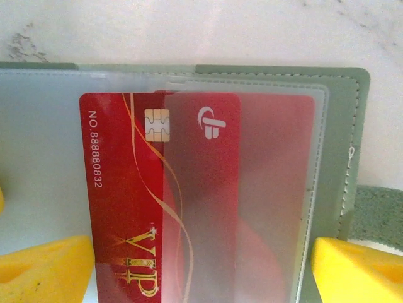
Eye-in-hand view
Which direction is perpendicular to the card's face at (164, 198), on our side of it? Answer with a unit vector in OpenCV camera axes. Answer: (-0.04, 0.17, -0.98)
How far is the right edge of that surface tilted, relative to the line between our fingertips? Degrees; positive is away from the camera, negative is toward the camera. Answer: -2
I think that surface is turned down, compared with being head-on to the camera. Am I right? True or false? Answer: True.
